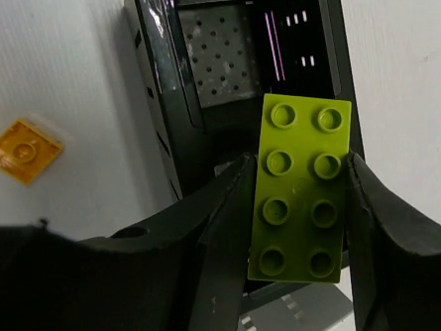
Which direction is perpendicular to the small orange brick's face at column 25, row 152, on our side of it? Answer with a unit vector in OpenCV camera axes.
[0.15, 0.13, -0.98]
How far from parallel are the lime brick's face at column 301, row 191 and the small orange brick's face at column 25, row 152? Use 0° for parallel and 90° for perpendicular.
22 degrees.
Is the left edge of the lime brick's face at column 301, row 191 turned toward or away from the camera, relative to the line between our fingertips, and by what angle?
Toward the camera by 3 degrees.
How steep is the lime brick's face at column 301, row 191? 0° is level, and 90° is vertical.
28 degrees.
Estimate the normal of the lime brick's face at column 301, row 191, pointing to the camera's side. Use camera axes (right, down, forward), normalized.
[-0.18, -0.05, -0.98]
